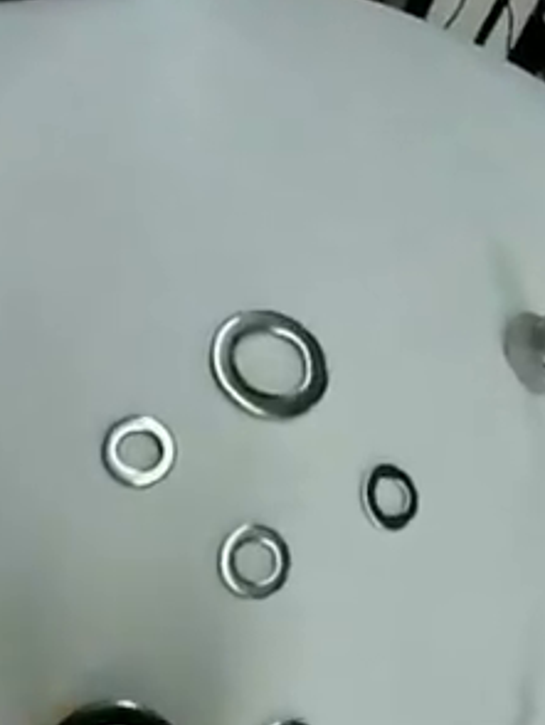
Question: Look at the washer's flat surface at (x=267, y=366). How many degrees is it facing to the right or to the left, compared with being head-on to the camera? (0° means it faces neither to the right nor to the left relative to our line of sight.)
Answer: to the right by 18°

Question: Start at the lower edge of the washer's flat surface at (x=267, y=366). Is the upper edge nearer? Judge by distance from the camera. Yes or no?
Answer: no

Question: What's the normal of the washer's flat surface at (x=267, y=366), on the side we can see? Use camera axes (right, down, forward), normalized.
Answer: [0.29, -0.48, -0.83]

